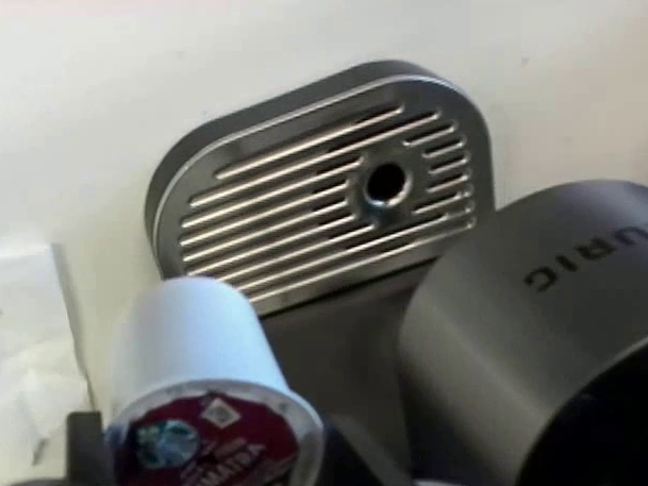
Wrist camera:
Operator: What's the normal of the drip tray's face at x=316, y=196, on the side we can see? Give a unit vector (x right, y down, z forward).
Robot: x=0.33, y=0.40, z=-0.86
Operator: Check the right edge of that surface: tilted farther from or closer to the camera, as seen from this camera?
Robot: Farther.
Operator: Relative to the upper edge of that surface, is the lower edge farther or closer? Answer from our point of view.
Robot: Farther.
